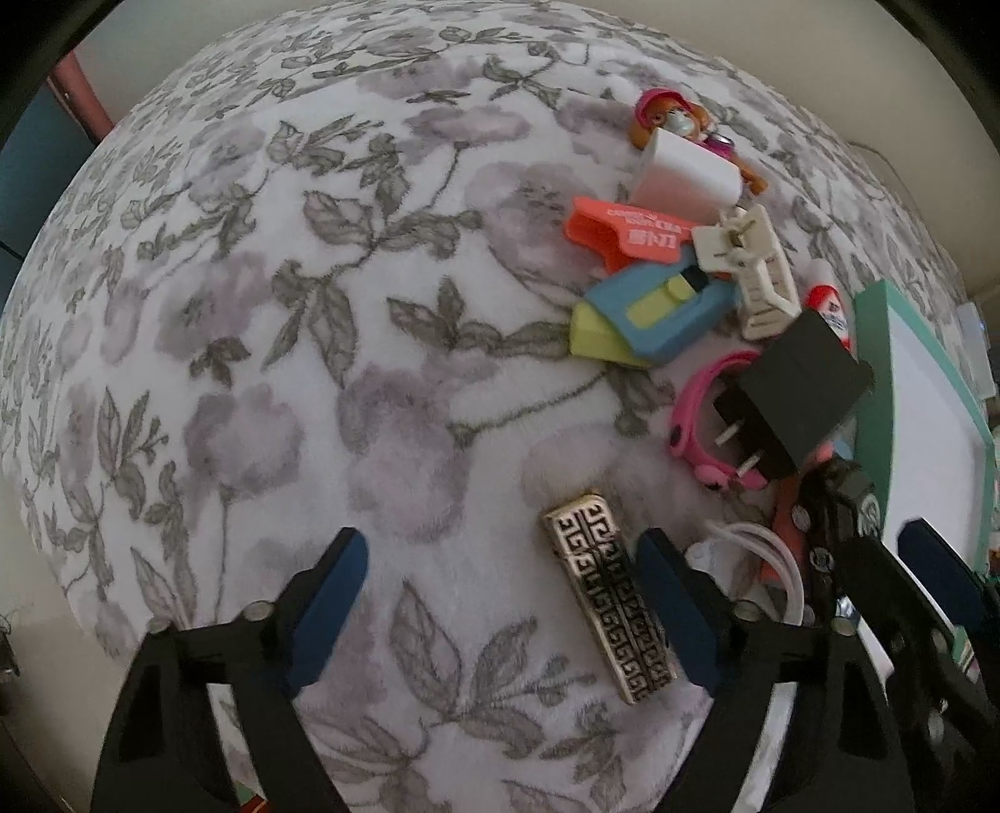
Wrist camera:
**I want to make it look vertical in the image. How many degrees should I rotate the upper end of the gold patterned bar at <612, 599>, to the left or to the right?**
Turn it right by 22 degrees.

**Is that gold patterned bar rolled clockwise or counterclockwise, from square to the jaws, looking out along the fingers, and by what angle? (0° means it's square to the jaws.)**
CCW by 25 degrees.

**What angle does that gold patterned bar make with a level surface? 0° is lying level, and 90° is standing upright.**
1 degree.

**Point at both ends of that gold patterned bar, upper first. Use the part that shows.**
<571, 500> and <650, 697>

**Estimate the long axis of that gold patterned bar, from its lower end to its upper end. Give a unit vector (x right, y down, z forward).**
(-0.39, -0.90, 0.20)

